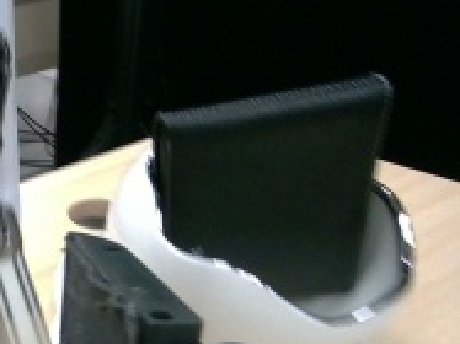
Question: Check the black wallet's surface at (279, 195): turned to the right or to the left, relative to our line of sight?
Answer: right

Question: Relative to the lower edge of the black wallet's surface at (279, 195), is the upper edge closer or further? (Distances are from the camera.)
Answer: closer

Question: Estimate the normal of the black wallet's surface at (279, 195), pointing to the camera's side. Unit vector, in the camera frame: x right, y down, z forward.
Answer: (0.46, 0.29, -0.84)

